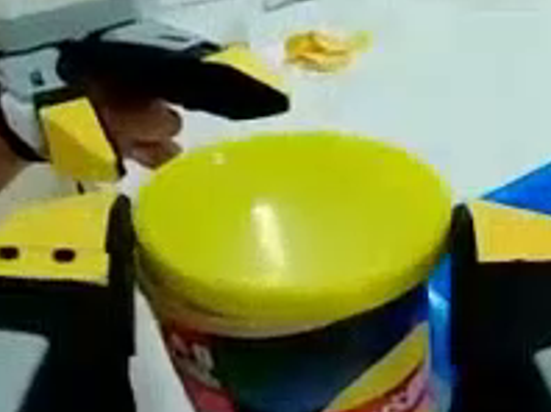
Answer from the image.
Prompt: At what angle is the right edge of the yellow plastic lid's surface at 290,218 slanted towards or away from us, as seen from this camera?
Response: 0 degrees

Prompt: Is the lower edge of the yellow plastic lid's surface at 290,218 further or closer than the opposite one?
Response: Closer

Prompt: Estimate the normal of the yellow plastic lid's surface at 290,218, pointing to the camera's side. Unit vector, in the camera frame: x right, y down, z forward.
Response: [-0.01, -0.79, -0.62]

